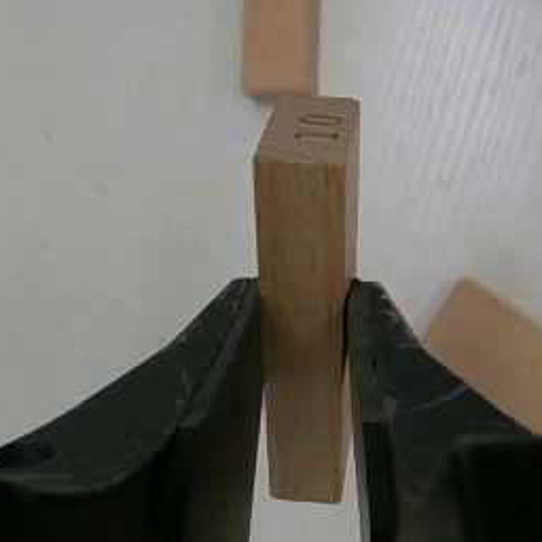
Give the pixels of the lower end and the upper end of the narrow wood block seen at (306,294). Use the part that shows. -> (306,500) and (305,97)
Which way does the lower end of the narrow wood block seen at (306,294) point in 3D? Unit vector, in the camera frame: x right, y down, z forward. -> [0.02, 0.85, 0.52]
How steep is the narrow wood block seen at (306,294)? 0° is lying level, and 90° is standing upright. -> 30 deg
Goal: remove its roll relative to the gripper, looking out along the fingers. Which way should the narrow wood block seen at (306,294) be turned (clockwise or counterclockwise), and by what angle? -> turn it 1 deg CCW
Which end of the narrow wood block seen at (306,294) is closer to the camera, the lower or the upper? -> upper
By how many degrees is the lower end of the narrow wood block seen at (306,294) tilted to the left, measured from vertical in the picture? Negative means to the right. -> 0
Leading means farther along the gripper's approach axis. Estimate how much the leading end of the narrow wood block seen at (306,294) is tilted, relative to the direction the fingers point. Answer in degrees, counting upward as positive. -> 66
